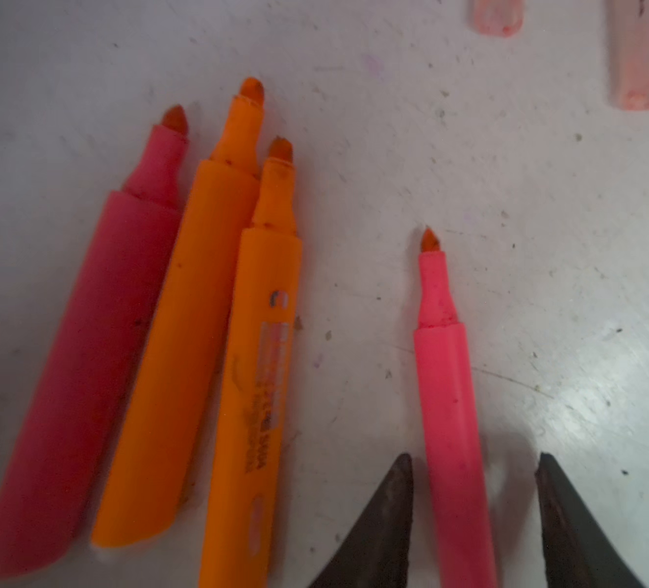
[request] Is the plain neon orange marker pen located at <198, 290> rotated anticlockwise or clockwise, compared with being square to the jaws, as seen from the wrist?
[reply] Clockwise.
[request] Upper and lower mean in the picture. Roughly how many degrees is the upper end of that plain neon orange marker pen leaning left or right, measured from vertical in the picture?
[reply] Right by 15 degrees.
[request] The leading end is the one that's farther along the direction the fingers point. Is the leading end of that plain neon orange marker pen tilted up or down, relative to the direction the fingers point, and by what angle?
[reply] Up by 60 degrees.
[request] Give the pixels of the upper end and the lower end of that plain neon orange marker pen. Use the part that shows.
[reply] <254, 79> and <130, 545>
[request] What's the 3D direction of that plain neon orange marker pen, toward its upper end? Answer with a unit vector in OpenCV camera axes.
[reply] (0.23, -0.97, -0.05)
